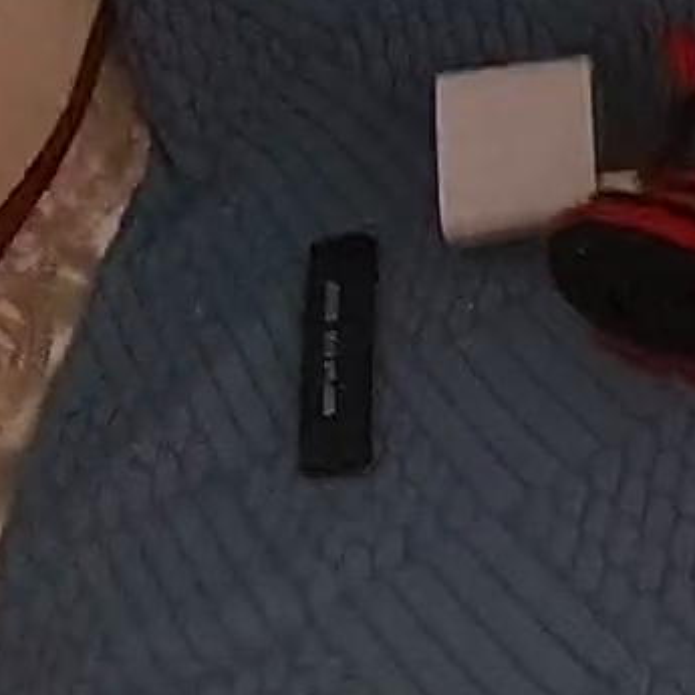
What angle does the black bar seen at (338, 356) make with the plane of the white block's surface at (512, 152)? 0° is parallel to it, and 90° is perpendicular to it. 33°
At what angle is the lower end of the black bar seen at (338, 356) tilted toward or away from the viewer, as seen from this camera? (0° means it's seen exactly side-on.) toward the viewer by 37°
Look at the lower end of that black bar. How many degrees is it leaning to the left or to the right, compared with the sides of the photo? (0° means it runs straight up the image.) to the left by 1°
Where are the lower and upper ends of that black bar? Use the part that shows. (338, 482) and (344, 230)
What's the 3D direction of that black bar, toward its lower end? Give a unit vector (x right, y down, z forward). [-0.03, 0.79, -0.61]
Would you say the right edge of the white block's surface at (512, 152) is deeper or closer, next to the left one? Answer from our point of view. closer
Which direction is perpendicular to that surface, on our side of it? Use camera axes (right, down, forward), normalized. [-0.32, -0.05, -0.94]
